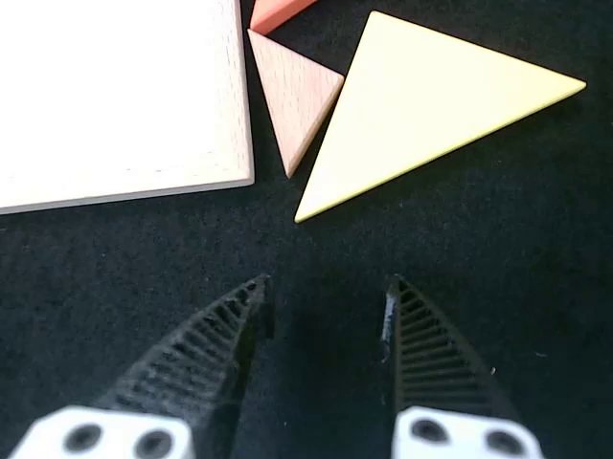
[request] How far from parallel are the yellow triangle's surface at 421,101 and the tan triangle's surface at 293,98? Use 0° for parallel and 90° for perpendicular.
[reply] 3°
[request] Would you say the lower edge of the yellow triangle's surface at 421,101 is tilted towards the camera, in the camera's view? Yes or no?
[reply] Yes
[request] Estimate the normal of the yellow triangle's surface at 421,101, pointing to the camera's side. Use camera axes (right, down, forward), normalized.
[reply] x=-0.05, y=-0.12, z=-0.99
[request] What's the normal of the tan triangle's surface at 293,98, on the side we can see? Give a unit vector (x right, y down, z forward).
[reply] x=-0.04, y=-0.07, z=-1.00
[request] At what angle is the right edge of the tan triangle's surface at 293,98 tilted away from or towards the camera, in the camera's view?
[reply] 4° towards
